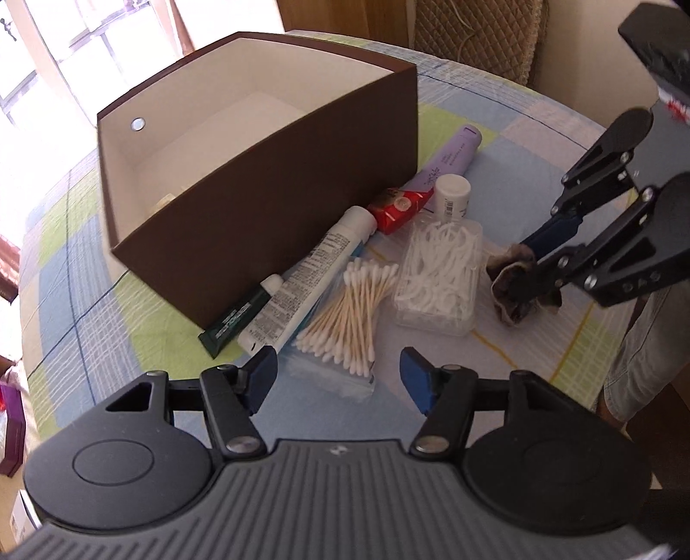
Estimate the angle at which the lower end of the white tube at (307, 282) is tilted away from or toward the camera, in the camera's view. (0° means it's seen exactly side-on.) toward by 7°
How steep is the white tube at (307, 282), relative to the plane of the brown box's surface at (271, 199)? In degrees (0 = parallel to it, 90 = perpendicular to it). 11°
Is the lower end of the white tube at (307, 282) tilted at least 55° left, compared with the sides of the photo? no
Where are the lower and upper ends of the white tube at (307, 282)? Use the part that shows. (250, 355) and (365, 209)
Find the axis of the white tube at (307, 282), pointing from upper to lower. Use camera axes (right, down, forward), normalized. x=-0.60, y=0.78, z=-0.19
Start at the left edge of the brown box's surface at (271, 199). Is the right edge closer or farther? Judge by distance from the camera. farther
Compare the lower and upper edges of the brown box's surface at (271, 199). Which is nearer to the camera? upper
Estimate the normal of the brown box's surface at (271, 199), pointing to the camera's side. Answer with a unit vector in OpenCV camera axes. x=0.63, y=0.62, z=-0.46
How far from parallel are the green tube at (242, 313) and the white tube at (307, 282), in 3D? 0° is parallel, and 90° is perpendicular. 9°
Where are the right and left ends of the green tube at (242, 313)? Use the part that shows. (280, 276) and (204, 349)
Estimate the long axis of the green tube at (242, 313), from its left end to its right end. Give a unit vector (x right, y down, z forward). x=0.71, y=-0.68, z=0.16
